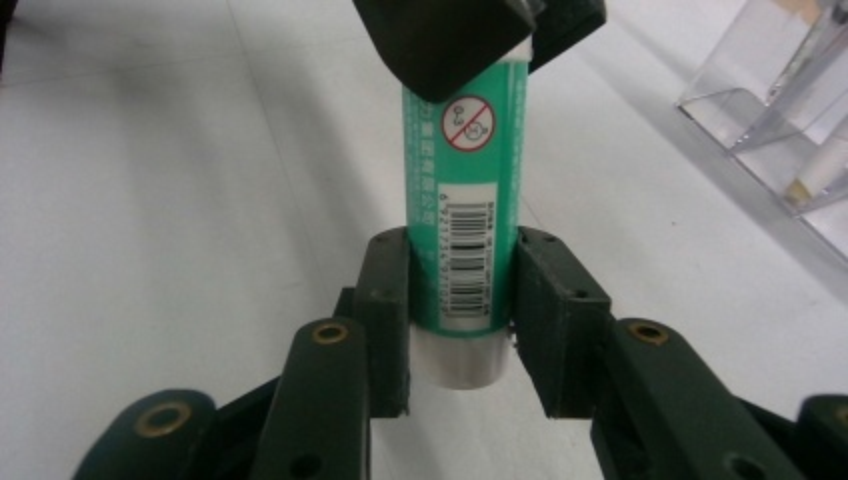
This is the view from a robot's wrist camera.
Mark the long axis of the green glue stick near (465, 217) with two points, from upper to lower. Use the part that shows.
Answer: (472, 39) and (458, 388)
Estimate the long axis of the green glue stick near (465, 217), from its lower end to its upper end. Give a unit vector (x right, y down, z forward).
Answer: [0.01, -0.96, -0.29]
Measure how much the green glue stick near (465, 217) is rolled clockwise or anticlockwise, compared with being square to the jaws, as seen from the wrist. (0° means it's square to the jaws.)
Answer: 0°
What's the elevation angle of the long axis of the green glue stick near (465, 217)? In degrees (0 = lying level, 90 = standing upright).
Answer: 51°
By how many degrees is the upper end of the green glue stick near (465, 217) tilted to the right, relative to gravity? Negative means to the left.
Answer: -18
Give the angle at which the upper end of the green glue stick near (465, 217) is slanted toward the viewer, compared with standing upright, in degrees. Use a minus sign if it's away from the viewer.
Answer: -36
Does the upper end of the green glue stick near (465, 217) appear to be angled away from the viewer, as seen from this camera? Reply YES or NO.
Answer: NO
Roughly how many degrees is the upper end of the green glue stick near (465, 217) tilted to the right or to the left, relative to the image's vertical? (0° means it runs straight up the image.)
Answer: right by 2°
